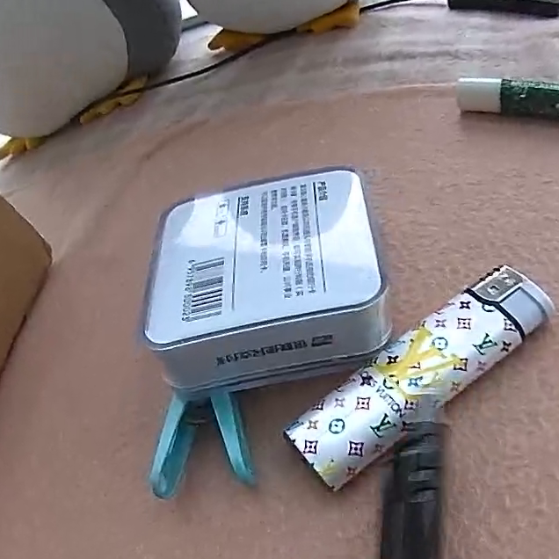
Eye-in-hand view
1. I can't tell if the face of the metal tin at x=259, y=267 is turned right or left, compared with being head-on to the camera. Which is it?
left
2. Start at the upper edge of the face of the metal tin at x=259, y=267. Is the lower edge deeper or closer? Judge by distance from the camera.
closer
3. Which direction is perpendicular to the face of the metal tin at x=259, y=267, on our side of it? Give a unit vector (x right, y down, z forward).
x=-0.21, y=-0.69, z=-0.69
